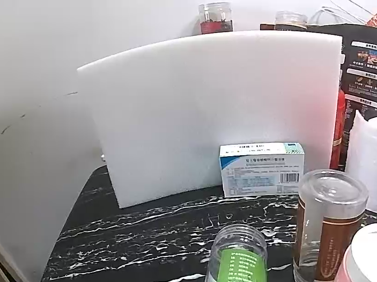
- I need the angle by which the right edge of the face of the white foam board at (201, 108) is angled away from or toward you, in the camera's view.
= 2 deg toward
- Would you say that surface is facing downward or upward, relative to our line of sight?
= down
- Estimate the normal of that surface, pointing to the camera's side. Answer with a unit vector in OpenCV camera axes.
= (-0.06, 0.40, -0.91)
